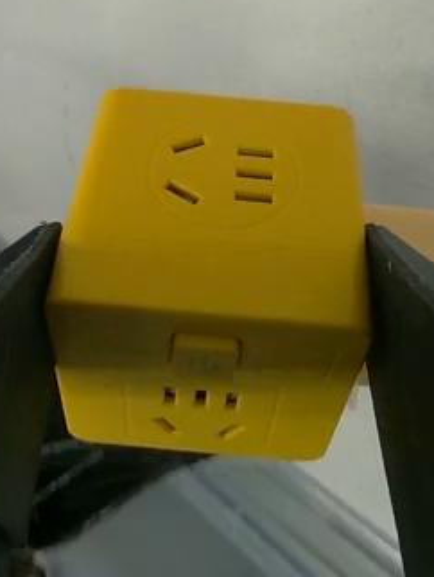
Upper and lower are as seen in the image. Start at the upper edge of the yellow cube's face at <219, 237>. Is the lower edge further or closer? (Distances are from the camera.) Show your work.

Normal (right, down, forward): (0.06, -0.51, -0.86)
Result: closer

